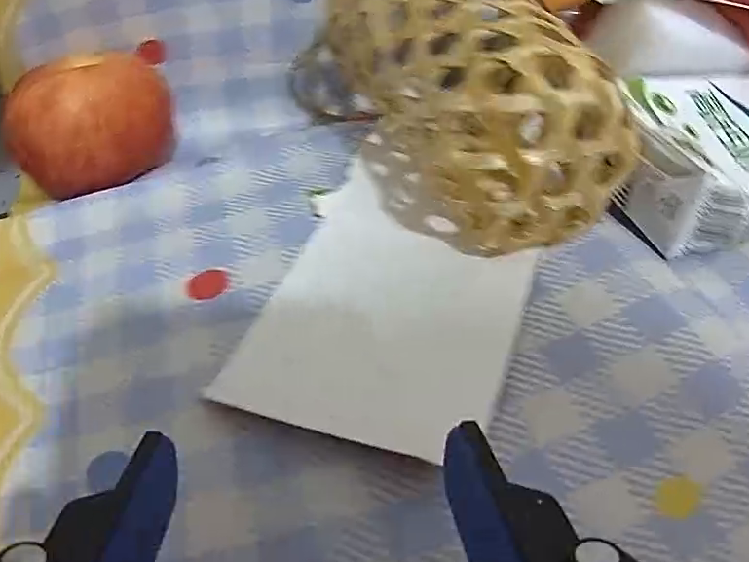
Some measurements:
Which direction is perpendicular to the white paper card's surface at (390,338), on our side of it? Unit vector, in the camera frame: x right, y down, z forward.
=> (-0.09, -0.72, -0.69)
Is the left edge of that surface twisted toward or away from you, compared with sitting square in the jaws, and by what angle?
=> away from me by 11 deg
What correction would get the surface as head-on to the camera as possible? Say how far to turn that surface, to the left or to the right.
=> turn it to the right by 5 deg
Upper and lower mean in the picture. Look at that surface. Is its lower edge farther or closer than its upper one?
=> closer
